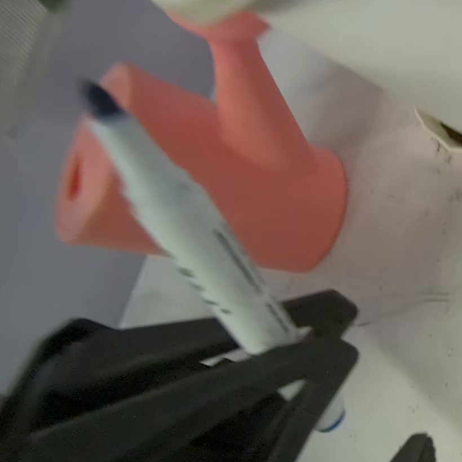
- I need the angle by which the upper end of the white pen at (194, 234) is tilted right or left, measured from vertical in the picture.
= 36° left
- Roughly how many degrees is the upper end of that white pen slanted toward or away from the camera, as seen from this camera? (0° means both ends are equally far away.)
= 27° toward
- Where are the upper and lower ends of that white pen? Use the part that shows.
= (83, 84) and (281, 351)
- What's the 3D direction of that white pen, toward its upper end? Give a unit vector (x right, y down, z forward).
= [-0.43, -0.78, -0.44]
